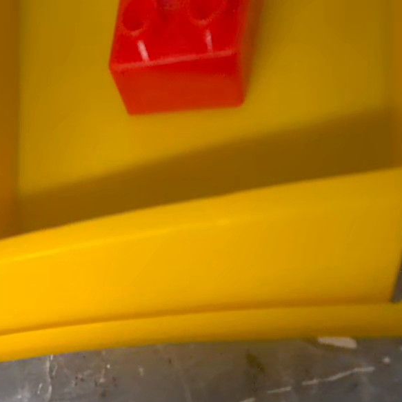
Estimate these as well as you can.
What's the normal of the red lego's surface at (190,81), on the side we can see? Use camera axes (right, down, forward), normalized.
[-0.09, 0.88, -0.46]

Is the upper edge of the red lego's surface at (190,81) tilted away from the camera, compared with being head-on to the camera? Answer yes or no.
no

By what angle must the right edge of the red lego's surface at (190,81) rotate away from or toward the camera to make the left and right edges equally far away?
turn it 8° away from the camera

